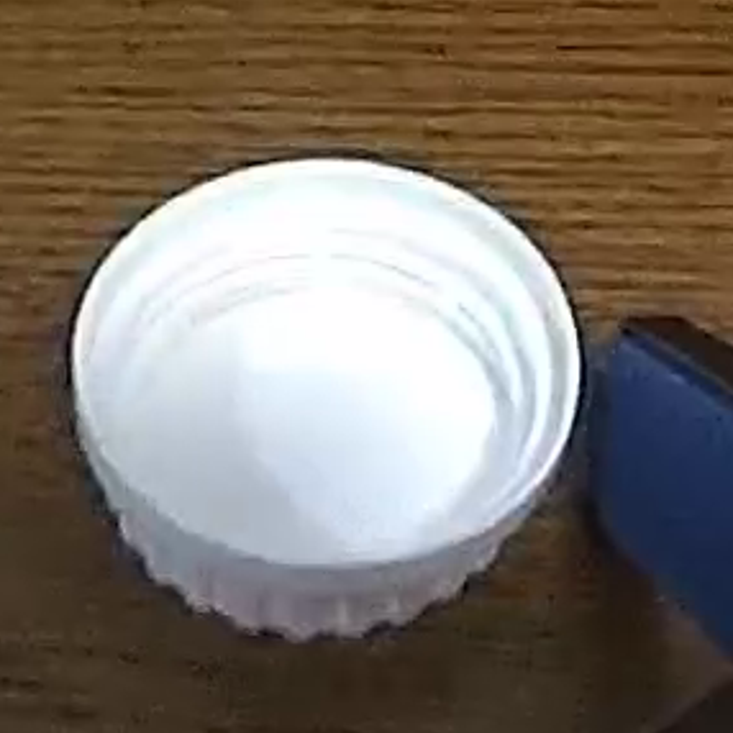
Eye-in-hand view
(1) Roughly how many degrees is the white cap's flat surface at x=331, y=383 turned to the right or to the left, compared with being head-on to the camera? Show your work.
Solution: Normal (right, down, forward): [0.10, -0.50, -0.86]
Result: to the right by 5 deg
